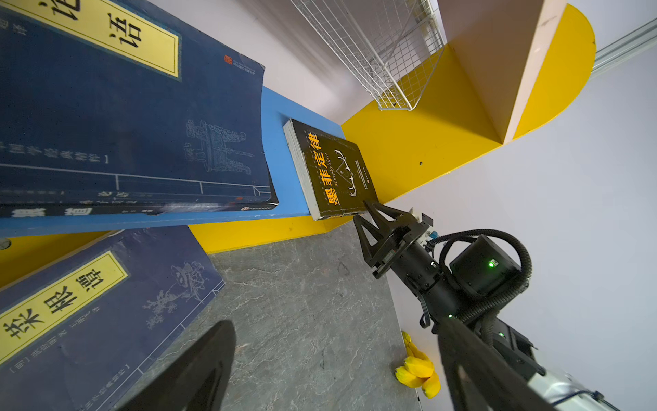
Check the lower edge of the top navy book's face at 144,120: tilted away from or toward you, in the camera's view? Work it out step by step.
Normal (right, down, forward): (0.81, -0.19, -0.56)
Result: toward

